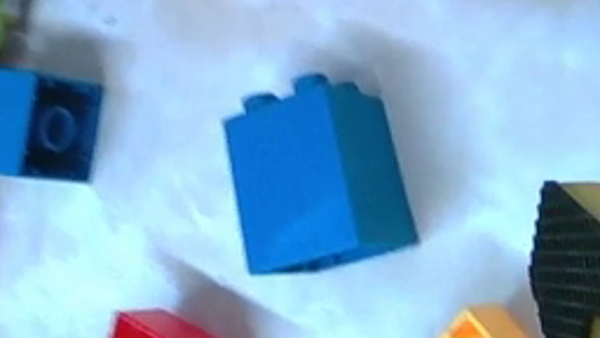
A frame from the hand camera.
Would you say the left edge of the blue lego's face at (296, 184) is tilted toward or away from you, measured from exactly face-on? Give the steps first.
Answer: Normal (right, down, forward): [-0.52, -0.06, -0.85]
Result: Away from me
